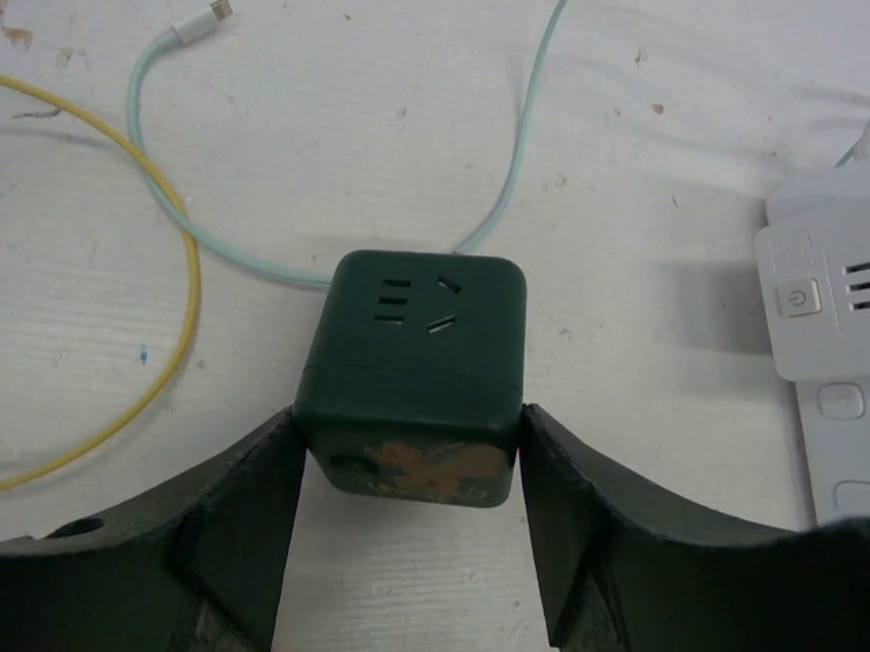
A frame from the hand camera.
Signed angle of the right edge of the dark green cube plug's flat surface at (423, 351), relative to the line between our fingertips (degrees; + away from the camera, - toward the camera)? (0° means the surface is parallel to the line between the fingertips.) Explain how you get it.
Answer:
Normal (right, down, forward): (-0.03, -0.59, -0.81)
Line between the fingertips: (1.00, 0.00, 0.00)
Result: -2
